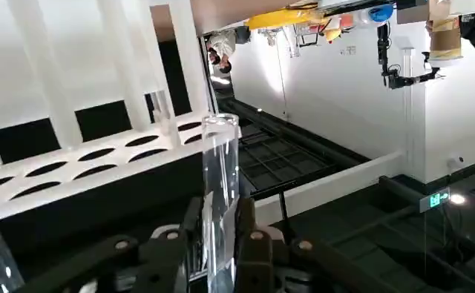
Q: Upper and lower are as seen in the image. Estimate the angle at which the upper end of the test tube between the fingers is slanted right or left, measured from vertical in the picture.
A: 1° right
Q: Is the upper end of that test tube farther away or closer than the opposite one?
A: closer
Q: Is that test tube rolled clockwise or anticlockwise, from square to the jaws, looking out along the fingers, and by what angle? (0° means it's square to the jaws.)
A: 2° clockwise
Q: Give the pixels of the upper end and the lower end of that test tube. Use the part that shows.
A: <222, 113> and <218, 292>
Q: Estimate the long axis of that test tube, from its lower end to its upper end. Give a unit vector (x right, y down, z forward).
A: x=0.03, y=-0.98, z=-0.21
